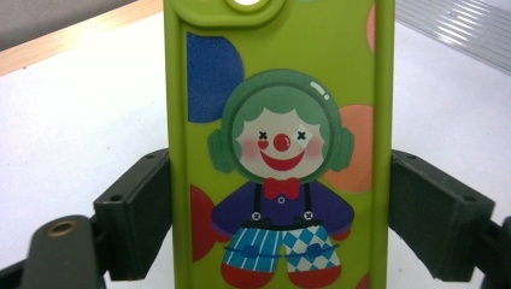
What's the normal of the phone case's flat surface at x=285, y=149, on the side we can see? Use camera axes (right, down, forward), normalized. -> x=0.01, y=0.11, z=-0.99
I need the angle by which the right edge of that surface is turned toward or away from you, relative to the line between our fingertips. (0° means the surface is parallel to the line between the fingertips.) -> 0 degrees
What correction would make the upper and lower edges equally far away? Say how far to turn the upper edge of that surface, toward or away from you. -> turn it away from me by 7 degrees
